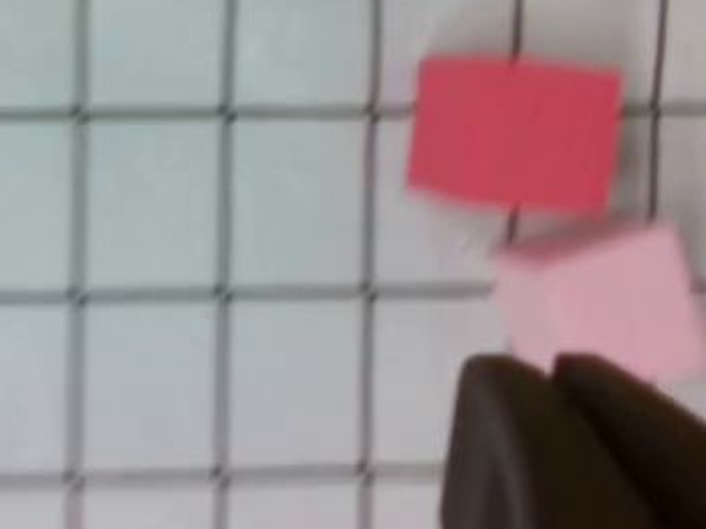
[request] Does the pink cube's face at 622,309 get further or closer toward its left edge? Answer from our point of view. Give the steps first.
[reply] Normal (right, down, forward): [0.34, 0.12, -0.93]
Result: closer
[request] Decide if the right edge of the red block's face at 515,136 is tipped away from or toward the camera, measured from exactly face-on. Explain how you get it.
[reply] Normal (right, down, forward): [0.34, 0.15, -0.93]
Result: away
